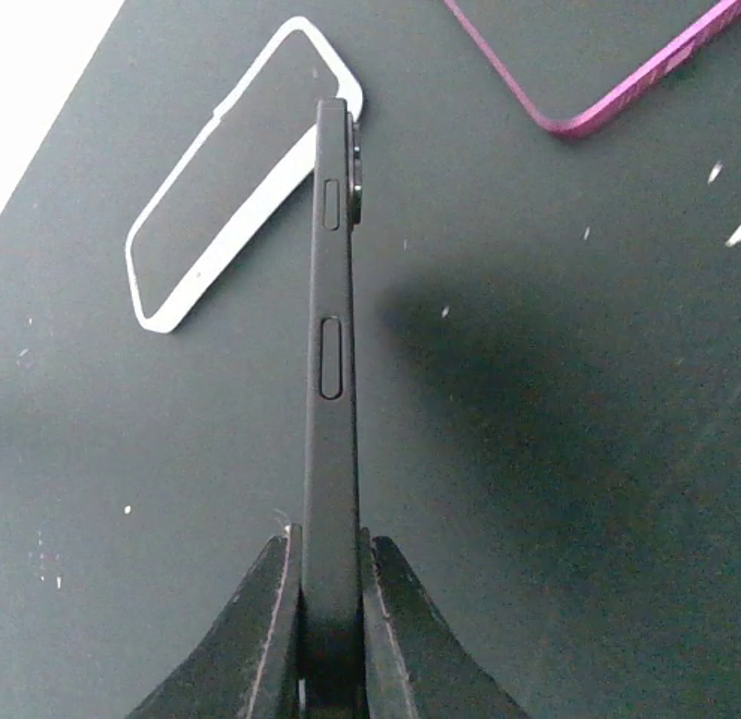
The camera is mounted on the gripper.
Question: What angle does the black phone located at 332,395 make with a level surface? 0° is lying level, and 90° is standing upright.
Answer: 15°

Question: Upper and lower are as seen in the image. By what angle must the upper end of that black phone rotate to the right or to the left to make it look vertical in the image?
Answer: turn it to the left by 1°

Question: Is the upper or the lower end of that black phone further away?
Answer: the upper end

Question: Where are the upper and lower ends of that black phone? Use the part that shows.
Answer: 335,99 and 328,706

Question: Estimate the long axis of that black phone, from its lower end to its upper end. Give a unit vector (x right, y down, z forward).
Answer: [-0.03, -0.80, 0.61]

